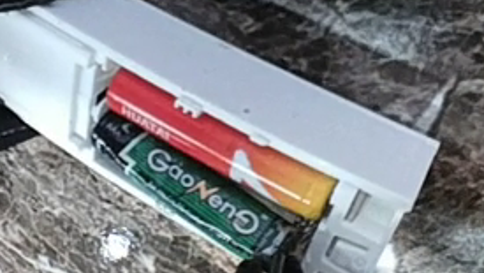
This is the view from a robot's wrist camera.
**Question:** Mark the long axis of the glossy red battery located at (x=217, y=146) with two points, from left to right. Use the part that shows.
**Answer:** (x=110, y=83) and (x=327, y=205)

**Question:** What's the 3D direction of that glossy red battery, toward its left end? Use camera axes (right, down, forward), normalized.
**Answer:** x=-0.85, y=-0.47, z=0.24

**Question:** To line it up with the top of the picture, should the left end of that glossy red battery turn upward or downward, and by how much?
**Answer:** Turn it down by 29°

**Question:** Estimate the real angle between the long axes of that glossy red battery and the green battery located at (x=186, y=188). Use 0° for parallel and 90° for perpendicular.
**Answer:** 3°

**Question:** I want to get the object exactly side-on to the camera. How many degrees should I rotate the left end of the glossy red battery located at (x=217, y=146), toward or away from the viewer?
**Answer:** Turn it toward the viewer by 16°

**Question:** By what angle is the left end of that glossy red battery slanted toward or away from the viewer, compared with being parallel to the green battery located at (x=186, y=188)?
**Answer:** Toward by 1°

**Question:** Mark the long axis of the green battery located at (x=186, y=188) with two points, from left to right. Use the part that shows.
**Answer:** (x=96, y=124) and (x=279, y=248)

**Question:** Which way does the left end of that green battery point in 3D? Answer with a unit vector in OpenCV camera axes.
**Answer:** x=-0.82, y=-0.51, z=0.26

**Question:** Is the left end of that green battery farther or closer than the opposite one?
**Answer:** Farther

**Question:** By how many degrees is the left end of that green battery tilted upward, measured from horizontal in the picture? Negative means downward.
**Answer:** 34

